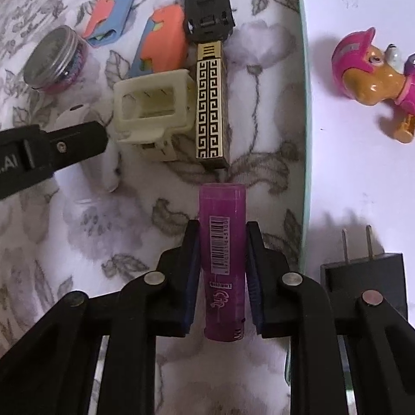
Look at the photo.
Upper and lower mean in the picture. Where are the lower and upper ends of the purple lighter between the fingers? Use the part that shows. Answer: (226, 341) and (221, 183)
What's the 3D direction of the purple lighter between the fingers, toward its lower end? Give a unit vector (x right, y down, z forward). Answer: x=0.04, y=0.99, z=0.16
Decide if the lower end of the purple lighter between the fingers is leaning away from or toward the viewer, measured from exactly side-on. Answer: Away.
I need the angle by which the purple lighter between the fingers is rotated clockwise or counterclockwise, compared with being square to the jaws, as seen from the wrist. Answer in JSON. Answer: {"direction": "CCW", "degrees": 2}
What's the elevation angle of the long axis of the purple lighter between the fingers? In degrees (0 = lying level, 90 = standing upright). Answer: 15 deg.
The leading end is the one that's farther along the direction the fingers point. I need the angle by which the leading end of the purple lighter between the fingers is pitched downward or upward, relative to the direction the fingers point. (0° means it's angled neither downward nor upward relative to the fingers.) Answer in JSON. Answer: {"direction": "up", "degrees": 74}
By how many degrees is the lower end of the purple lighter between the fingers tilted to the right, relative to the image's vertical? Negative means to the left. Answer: 2
